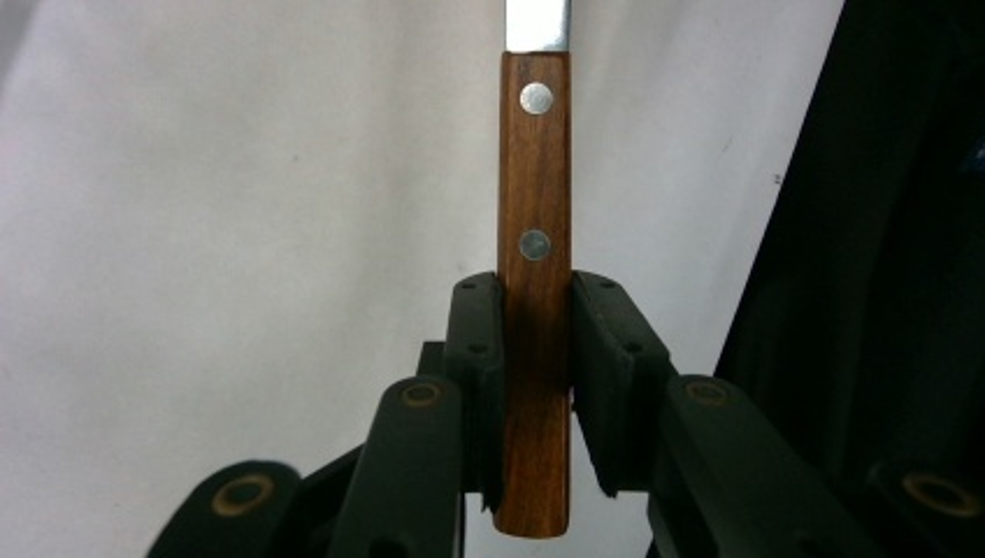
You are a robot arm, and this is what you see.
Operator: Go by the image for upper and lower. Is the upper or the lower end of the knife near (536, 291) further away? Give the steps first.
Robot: Ends: lower (541, 537); upper (529, 51)
Axis, upper to lower (right, down, forward): (0.03, 0.99, 0.11)
Result: lower
